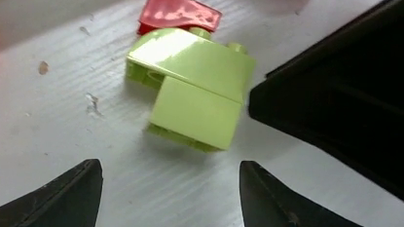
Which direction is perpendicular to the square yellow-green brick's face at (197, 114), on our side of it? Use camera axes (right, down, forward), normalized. (0.16, -0.12, -0.98)
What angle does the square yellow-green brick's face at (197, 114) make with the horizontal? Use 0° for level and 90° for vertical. 3 deg
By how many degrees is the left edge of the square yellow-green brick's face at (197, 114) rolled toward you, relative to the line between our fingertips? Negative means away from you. 8
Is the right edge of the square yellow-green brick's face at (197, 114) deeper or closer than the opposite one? Deeper
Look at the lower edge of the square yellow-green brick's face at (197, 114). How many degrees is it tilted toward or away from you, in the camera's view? Toward by 7 deg
